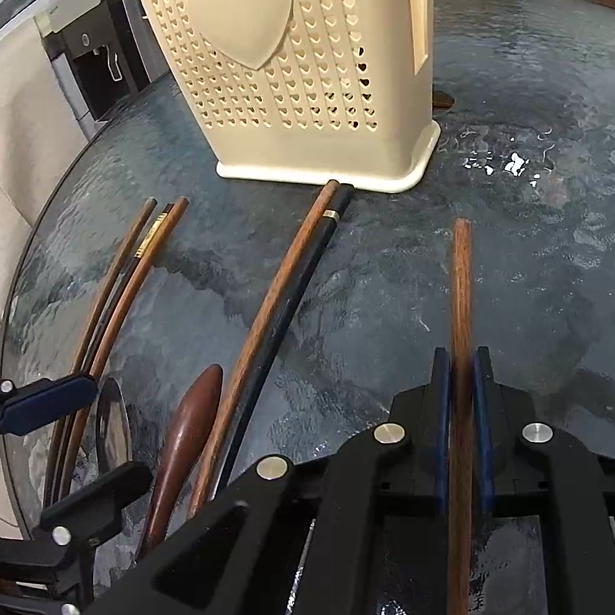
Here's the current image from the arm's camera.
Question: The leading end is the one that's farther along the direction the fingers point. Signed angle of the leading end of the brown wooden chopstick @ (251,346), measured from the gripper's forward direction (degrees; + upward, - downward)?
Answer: 39

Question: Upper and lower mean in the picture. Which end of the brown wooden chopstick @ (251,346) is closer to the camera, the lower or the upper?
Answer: Lower.

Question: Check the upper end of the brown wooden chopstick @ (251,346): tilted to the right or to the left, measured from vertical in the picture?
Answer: Right.

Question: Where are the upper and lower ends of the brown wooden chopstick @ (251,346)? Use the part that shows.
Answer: (334,180) and (193,518)

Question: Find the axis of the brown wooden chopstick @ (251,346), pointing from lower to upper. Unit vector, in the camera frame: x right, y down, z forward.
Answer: (0.38, -0.85, 0.36)

